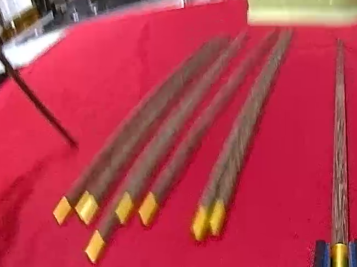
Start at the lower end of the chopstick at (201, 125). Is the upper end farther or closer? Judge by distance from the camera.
Farther

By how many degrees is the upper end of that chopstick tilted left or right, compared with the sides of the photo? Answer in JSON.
{"direction": "right", "degrees": 35}

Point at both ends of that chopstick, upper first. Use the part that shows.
(272, 33) and (140, 222)

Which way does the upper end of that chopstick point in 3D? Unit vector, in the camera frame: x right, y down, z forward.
[0.48, -0.63, 0.61]

